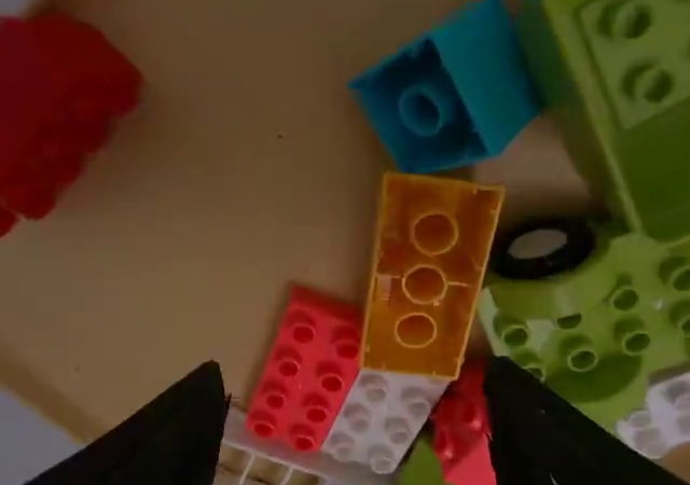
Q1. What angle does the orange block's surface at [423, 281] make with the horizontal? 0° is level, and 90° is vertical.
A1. 3 degrees

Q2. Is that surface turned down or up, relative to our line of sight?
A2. down

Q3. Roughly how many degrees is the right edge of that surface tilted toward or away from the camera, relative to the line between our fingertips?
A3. toward by 6 degrees

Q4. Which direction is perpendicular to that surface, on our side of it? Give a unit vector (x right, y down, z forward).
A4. (-0.13, 0.38, -0.92)

